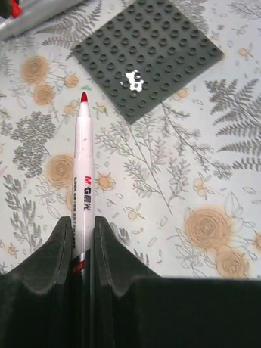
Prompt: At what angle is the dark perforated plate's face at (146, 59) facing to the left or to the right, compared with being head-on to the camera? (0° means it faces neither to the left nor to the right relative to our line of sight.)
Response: 5° to the left.

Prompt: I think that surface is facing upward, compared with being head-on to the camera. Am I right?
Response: Yes.

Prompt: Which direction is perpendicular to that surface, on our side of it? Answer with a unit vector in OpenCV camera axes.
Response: x=-0.11, y=-0.24, z=-0.97

